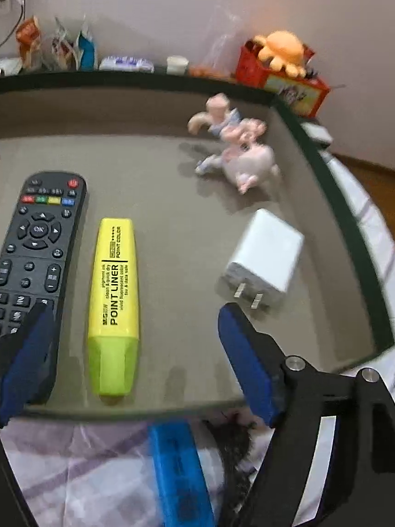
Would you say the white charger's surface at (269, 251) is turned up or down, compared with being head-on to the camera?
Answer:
Up.
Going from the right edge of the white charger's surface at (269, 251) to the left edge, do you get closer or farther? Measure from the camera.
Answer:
Closer.
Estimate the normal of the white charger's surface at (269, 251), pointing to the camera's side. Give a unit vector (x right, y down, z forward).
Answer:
(0.28, -0.43, -0.86)
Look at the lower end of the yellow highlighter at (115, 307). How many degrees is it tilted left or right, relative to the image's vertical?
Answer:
0°.
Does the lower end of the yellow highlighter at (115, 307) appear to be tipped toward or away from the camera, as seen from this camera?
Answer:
Toward.
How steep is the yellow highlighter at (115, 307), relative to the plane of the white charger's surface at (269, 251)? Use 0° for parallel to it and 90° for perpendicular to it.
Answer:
1°.
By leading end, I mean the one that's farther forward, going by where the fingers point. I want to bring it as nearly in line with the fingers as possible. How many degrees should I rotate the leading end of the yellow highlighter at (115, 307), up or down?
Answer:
Turn it down by 42°.
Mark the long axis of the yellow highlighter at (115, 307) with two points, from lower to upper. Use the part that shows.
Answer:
(115, 396) and (116, 218)
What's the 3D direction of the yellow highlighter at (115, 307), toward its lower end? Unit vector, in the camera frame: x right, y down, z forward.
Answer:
(0.13, 0.89, -0.43)
